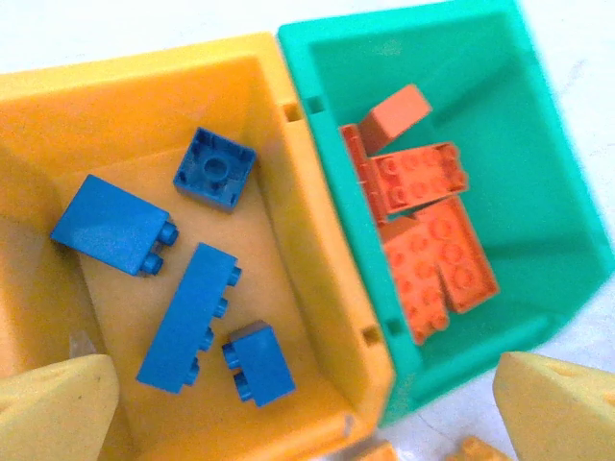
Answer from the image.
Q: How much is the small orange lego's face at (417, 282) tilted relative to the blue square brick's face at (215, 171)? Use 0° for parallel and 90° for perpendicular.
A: 17°
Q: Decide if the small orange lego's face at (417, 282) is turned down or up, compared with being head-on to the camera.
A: down
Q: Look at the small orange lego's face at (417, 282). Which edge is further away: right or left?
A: right
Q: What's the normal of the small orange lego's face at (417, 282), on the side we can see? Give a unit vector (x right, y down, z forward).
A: (0.44, 0.17, -0.88)
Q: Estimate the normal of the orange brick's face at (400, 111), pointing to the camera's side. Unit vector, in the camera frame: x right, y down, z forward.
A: (0.23, -0.16, -0.96)
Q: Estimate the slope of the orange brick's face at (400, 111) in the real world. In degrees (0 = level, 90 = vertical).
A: 1°
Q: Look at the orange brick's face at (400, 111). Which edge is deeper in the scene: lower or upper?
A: upper
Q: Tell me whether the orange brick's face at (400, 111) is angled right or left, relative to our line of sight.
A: right
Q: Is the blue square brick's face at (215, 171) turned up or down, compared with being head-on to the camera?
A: up
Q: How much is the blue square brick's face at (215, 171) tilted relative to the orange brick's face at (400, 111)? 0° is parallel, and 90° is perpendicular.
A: 7°
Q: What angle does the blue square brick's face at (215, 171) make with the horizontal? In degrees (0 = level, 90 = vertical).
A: 6°
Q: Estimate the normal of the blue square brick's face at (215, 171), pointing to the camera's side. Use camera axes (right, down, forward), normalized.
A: (0.33, -0.10, -0.94)
